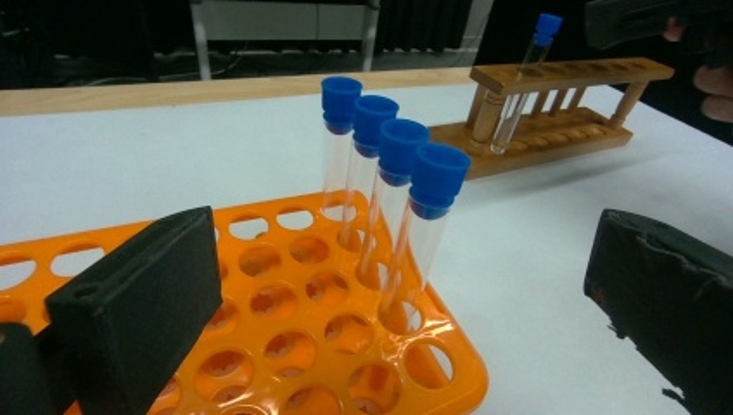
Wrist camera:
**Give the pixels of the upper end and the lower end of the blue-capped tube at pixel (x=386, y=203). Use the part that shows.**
(x=409, y=119) and (x=363, y=285)

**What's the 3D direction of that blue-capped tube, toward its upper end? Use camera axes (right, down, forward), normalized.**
[0.17, -0.75, -0.64]

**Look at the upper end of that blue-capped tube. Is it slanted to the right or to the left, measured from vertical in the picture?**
right

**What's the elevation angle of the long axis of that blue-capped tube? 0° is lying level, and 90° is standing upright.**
88 degrees

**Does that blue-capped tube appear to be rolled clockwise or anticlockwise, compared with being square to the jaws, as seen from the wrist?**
clockwise

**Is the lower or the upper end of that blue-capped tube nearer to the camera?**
upper

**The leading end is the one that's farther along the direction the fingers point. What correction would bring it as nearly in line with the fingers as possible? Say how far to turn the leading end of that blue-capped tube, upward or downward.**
turn it up by 67 degrees

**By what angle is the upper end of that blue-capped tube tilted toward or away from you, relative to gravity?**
0 degrees

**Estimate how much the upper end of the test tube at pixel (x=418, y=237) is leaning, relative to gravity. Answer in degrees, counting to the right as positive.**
-1

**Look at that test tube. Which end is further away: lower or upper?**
lower

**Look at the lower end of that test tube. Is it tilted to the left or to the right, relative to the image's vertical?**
left

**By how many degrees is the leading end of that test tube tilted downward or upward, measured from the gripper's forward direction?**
down by 66 degrees

